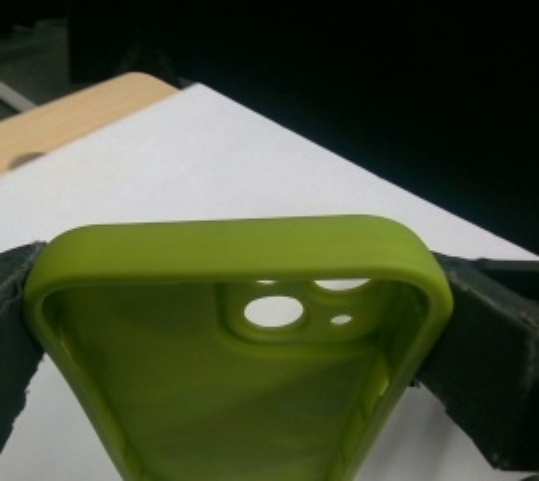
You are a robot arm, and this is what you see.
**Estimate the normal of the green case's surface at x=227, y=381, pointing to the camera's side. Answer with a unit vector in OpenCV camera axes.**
[0.13, 0.62, -0.77]

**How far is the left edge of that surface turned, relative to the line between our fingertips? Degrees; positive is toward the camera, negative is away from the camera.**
-1

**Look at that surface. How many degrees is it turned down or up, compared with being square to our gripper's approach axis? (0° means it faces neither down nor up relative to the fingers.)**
21 deg down

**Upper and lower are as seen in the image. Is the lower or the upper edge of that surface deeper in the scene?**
lower

